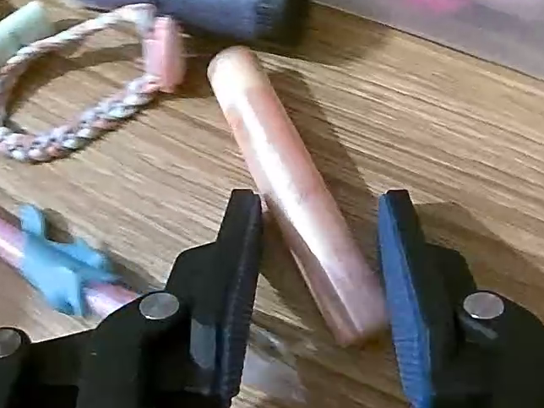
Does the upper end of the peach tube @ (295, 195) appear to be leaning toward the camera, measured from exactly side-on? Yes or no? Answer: no
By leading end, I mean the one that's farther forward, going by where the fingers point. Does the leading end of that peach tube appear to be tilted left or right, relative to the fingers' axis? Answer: left
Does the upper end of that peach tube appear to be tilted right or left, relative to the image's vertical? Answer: left
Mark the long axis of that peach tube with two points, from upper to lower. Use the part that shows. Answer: (224, 50) and (370, 337)
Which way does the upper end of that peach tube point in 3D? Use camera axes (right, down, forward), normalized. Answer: x=-0.40, y=-0.84, z=0.37
